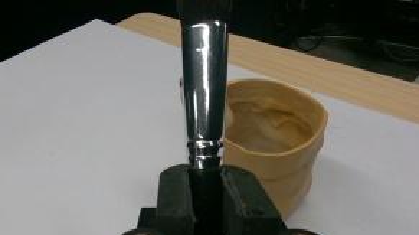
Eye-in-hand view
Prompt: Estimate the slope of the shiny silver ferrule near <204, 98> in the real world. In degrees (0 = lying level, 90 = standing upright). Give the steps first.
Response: Ends: lower <205, 168>; upper <204, 21>
Axis, upper to lower (right, down, forward): [0.01, 1.00, 0.04]
Up: [-0.07, -0.79, -0.61]
Result: 54 degrees

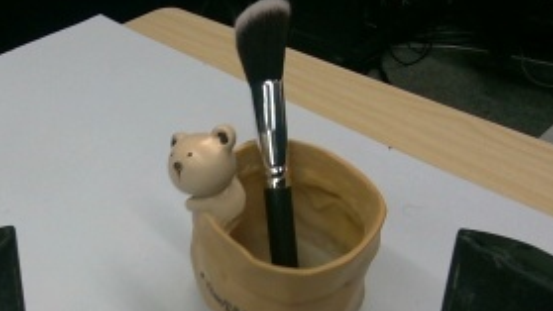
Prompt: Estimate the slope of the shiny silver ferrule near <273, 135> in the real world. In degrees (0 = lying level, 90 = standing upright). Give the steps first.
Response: Ends: upper <267, 80>; lower <278, 188>
Axis, lower to upper (right, down, forward): [-0.11, -0.99, -0.03]
Up: [0.01, -0.78, -0.63]
Result: 52 degrees

